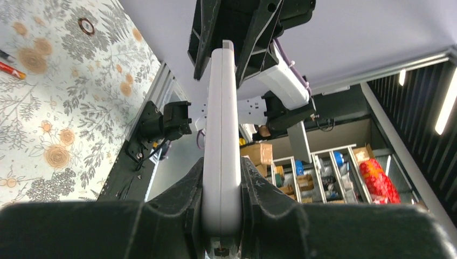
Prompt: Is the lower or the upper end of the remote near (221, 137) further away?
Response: The upper end.

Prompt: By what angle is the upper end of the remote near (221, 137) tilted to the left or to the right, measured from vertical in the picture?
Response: 0 deg.

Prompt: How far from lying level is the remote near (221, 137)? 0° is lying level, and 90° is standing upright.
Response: 2 deg.

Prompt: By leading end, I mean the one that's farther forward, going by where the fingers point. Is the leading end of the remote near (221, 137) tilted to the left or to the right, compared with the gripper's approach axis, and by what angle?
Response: 1 deg to the left.

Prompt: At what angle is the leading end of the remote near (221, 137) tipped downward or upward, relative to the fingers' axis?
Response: 1 deg downward.

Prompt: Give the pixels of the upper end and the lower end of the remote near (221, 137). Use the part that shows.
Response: (221, 40) and (222, 235)

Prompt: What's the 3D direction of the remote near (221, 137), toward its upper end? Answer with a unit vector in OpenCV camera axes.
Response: (-0.02, -0.75, 0.66)

